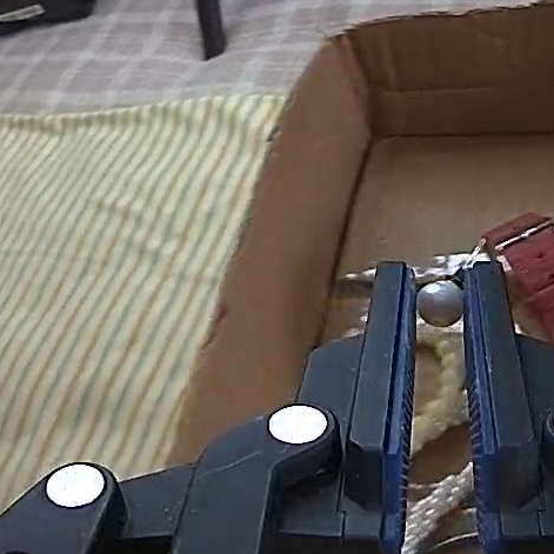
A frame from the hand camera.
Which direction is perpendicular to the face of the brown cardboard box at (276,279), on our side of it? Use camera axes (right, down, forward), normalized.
x=0.84, y=-0.03, z=-0.54
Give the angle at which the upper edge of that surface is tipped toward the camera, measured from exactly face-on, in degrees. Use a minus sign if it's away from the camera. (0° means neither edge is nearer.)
-3
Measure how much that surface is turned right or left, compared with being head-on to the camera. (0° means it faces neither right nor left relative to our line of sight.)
right by 58°
